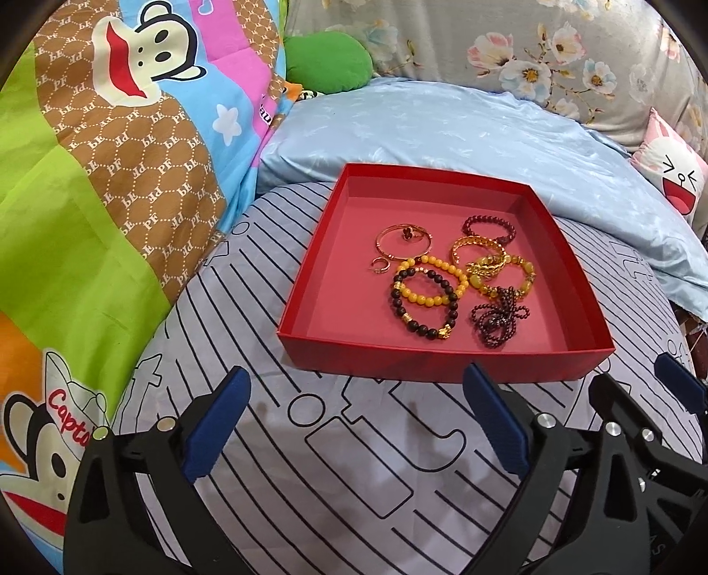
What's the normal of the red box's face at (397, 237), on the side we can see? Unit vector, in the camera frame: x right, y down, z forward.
(-0.05, -0.65, -0.76)
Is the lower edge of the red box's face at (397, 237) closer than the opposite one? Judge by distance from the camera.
yes
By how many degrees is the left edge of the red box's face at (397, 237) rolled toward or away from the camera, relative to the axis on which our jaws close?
4 degrees away from the camera
